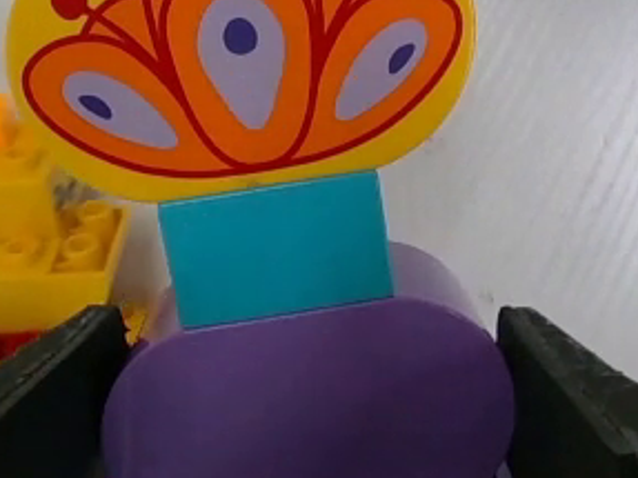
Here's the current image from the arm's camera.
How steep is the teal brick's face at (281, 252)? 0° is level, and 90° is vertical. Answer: 5°
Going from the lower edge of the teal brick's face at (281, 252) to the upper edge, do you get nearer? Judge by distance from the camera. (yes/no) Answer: yes
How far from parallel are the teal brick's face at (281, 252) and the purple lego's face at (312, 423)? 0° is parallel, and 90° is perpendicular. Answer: 1°
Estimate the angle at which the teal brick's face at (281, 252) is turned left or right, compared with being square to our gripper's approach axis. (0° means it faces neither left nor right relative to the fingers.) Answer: right by 2°
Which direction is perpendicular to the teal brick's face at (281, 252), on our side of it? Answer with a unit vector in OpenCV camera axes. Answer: [0.00, 0.25, -0.97]
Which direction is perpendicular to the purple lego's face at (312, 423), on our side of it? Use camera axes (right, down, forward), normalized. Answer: [0.01, 0.23, -0.97]
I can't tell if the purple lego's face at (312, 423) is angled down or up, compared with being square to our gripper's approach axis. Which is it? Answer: up
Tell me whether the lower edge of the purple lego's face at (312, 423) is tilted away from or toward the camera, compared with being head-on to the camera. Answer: away from the camera
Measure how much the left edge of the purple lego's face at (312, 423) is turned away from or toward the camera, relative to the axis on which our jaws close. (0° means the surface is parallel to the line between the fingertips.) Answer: toward the camera by 2°
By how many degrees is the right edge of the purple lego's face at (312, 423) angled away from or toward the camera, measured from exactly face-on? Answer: 0°
